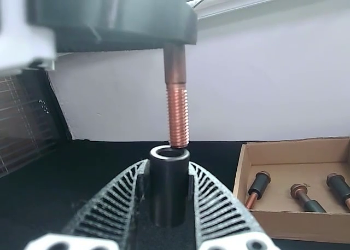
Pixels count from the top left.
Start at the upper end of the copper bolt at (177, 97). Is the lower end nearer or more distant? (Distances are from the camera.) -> more distant
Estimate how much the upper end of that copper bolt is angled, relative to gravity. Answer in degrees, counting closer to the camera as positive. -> -2
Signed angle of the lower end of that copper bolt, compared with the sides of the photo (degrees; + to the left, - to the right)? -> -5
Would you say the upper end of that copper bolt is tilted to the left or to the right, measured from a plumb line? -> right
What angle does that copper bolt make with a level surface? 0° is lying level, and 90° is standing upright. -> 81°
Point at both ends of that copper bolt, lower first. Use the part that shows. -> (181, 147) and (172, 43)
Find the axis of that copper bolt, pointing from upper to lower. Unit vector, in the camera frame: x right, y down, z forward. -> (0.08, 0.95, 0.30)
